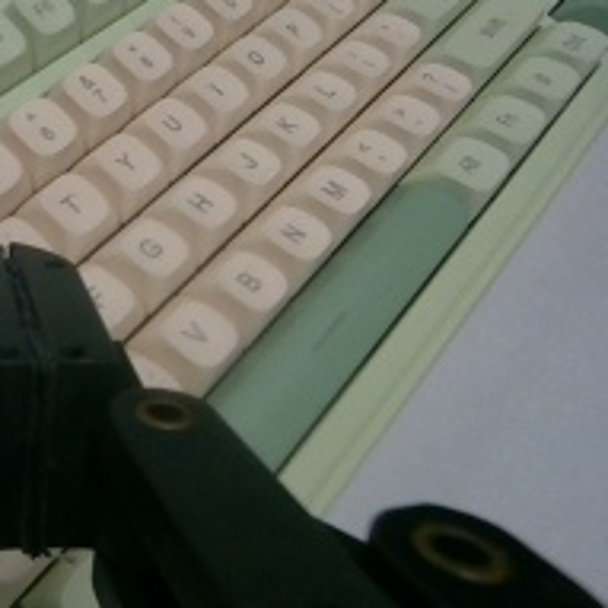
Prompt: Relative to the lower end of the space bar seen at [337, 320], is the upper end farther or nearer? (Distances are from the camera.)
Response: Farther.

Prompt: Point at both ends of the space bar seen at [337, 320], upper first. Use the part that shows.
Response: [452, 191] and [235, 436]

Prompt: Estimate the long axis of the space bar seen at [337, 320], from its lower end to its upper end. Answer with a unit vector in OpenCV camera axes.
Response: (0.48, -0.57, 0.67)

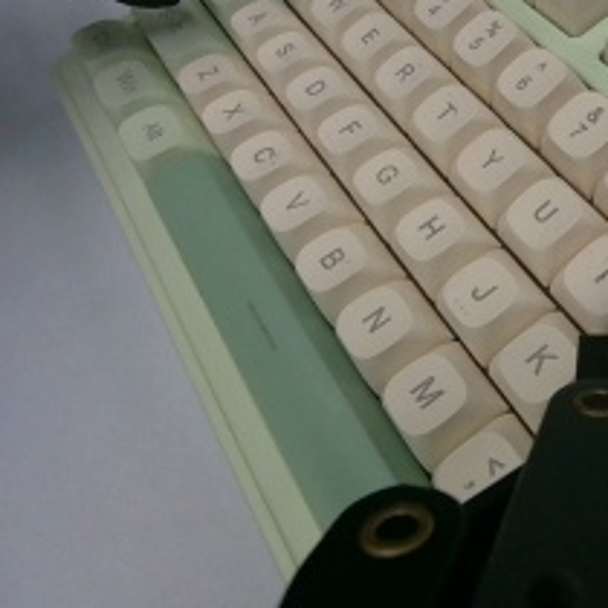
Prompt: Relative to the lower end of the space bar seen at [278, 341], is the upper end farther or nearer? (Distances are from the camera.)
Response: Farther.

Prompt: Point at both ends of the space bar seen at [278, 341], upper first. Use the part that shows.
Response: [172, 153] and [378, 516]

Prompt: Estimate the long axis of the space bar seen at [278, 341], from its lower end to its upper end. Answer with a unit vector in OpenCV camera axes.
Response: (-0.38, -0.67, 0.64)

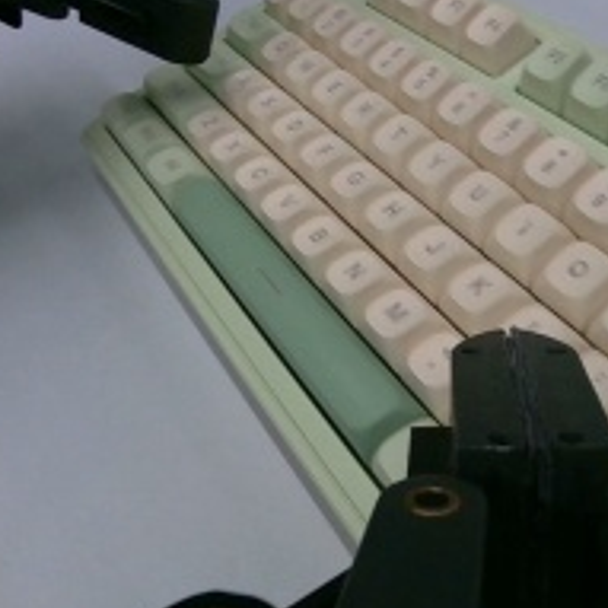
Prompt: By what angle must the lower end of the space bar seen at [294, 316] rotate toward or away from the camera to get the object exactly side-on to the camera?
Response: Turn it away from the camera by 47 deg.

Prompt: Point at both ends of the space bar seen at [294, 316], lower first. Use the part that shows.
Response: [397, 444] and [183, 180]

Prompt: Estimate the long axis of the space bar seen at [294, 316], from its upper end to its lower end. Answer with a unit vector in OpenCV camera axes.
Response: (0.46, 0.56, -0.69)

